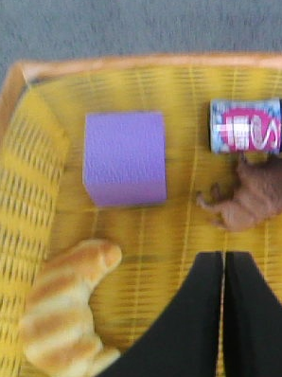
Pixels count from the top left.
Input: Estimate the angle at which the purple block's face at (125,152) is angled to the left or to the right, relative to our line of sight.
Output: Left by 8°
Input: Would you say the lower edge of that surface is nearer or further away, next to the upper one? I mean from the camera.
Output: Nearer
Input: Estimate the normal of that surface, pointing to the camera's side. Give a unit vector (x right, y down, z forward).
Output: (-0.10, -0.36, -0.93)
